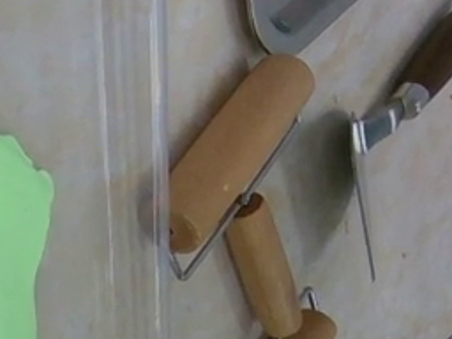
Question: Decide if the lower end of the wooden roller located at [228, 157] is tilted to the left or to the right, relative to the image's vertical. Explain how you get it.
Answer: Ends: lower [169, 248]; upper [293, 56]
Result: To the left

